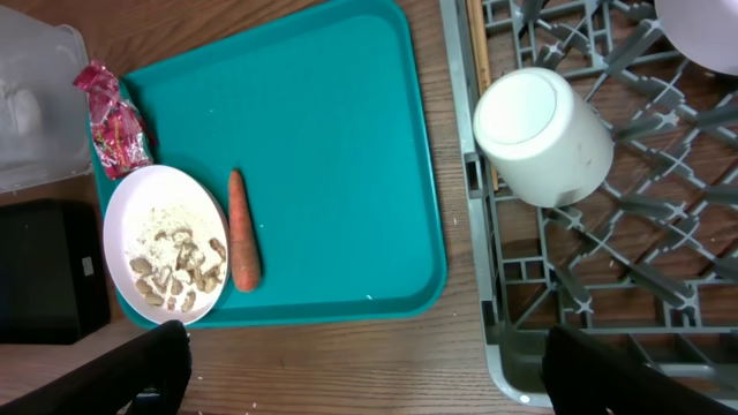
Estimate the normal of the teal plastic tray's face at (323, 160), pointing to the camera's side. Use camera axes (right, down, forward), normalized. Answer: (-0.31, 0.08, -0.95)
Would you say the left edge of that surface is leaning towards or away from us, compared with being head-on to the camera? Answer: Away from us
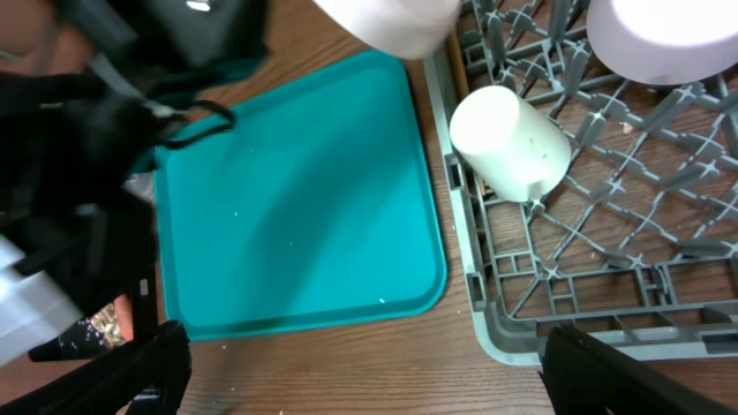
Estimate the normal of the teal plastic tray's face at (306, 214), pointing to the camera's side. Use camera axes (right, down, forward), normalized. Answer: (-0.39, -0.08, -0.92)
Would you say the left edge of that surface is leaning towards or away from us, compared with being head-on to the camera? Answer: Away from us
